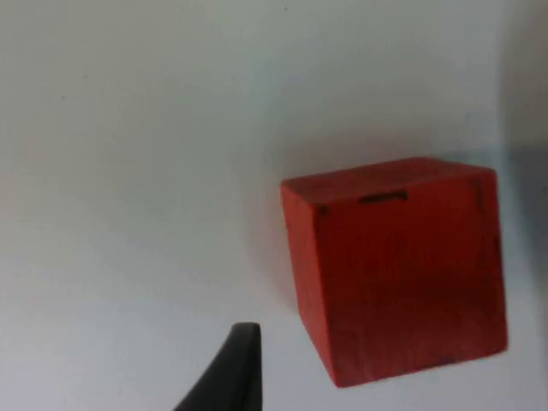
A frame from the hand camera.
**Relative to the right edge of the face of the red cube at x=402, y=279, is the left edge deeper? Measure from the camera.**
No

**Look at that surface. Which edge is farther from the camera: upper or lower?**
The lower edge

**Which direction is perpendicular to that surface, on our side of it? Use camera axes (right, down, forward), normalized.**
(0.12, 0.13, -0.98)

